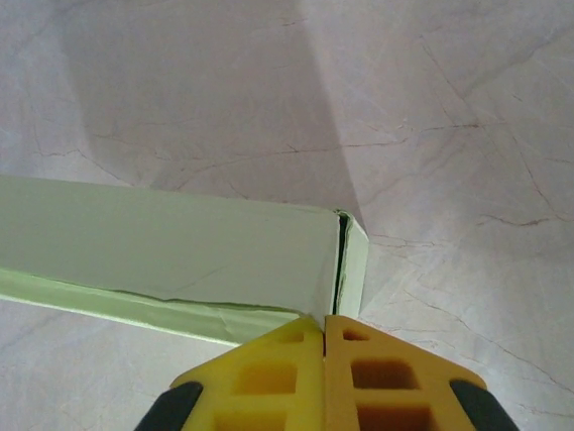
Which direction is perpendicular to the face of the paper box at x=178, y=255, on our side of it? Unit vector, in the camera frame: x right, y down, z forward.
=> (-0.19, -0.68, -0.71)
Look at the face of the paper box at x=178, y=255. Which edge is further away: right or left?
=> Left
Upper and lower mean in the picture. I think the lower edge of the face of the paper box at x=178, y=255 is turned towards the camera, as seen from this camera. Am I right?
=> Yes
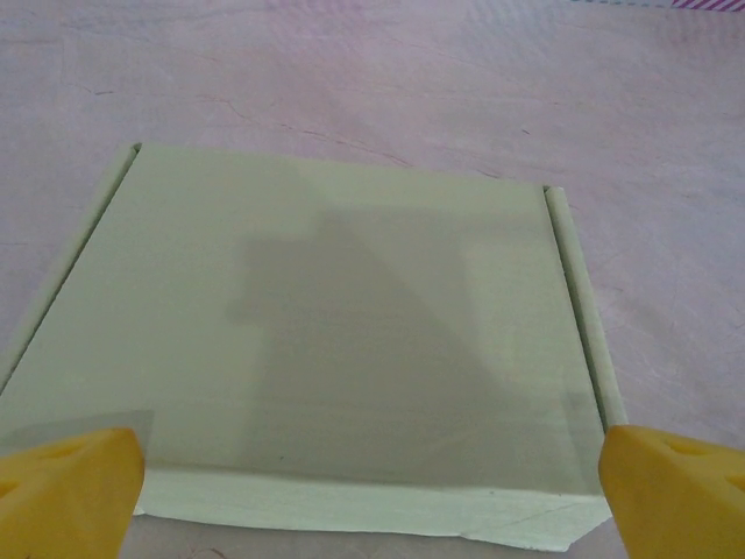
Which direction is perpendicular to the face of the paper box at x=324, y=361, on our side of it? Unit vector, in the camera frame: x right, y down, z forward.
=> (0.10, -0.59, -0.80)
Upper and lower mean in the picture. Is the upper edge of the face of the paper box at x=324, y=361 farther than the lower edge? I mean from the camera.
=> Yes
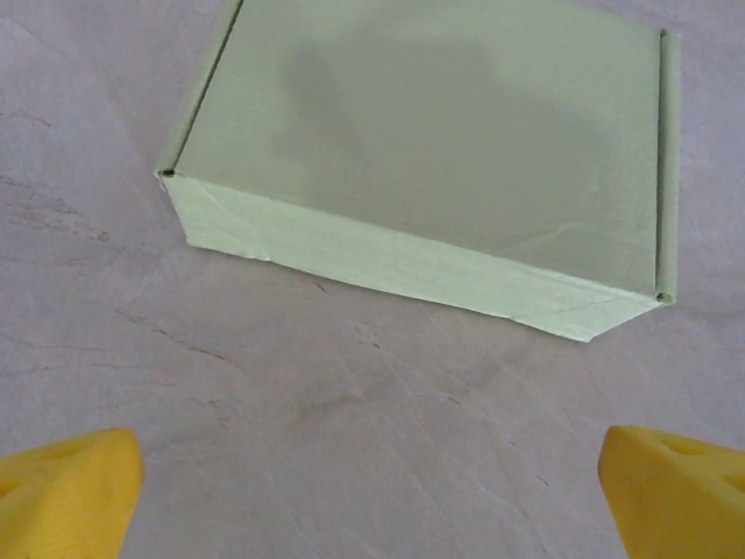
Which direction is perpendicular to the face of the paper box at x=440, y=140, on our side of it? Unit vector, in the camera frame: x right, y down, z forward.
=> (0.14, -0.28, -0.95)
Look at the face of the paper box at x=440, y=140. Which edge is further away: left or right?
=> Right
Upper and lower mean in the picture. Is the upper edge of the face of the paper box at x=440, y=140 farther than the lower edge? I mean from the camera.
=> Yes
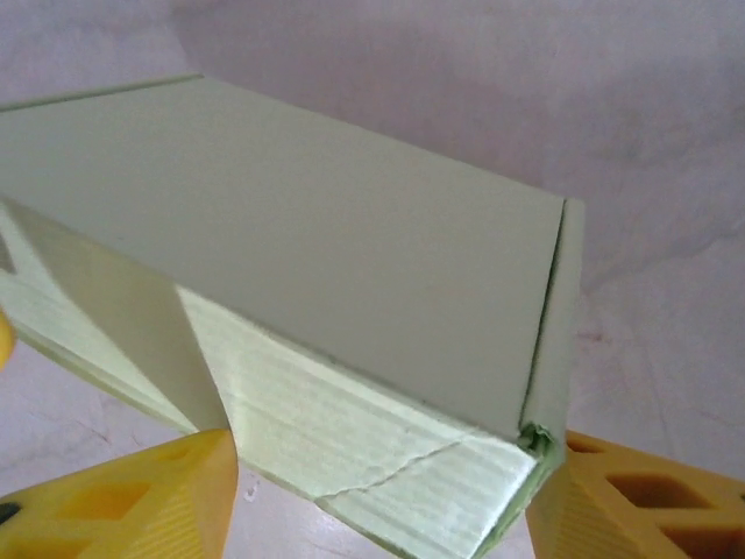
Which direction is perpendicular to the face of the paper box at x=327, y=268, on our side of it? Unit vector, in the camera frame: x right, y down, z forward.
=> (0.21, -0.81, -0.55)
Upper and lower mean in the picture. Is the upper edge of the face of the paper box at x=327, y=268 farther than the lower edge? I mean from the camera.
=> Yes
